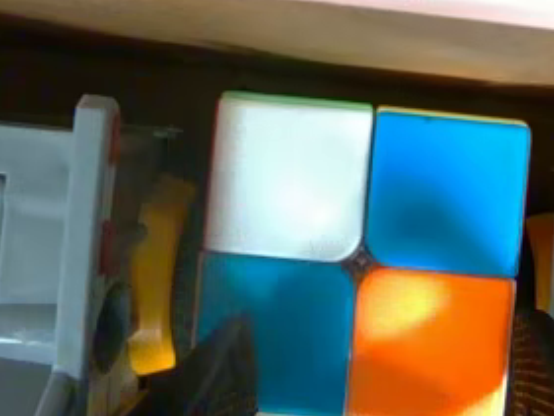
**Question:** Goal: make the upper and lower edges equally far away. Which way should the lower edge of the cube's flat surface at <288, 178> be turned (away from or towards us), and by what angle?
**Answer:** Turn it towards us by 2°

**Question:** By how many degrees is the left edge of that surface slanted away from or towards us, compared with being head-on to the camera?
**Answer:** Away from us by 3°

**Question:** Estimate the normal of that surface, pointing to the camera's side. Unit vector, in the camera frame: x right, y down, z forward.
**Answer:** (-0.07, 0.08, -0.99)

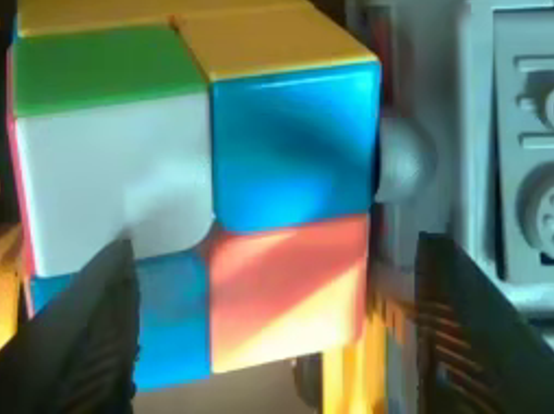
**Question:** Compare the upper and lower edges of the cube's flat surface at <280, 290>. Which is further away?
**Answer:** The lower edge

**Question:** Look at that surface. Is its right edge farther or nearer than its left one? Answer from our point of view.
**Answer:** Farther

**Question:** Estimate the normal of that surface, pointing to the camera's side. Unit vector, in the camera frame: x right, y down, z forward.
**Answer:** (0.31, 0.37, -0.88)

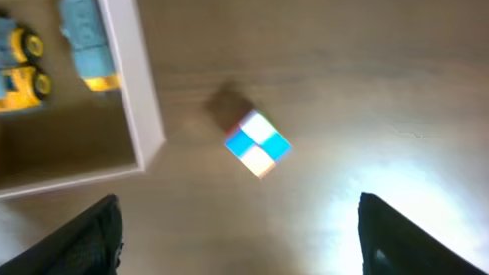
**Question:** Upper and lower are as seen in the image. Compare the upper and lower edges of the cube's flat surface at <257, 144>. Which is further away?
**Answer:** The lower edge

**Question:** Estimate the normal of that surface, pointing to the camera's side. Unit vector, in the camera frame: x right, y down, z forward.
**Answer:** (0.04, 0.27, -0.96)

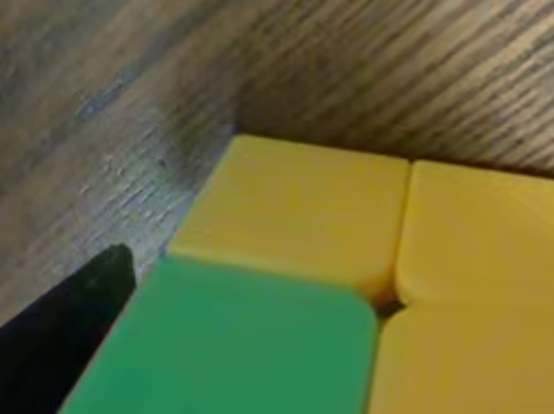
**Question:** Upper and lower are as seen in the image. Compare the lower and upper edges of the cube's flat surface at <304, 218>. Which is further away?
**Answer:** The upper edge

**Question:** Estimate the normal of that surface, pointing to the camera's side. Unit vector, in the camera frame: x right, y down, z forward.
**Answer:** (0.03, -0.81, -0.59)

